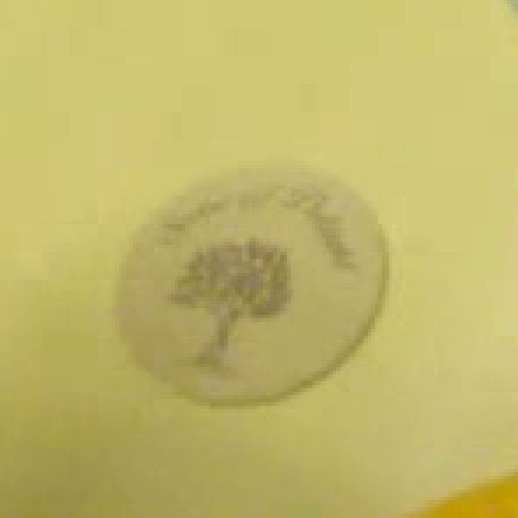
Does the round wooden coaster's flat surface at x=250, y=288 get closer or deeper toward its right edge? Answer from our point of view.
closer
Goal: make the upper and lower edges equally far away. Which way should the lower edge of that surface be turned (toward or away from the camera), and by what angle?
turn it away from the camera by 34 deg
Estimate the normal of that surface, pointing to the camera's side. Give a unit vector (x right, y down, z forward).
[-0.40, -0.54, -0.74]
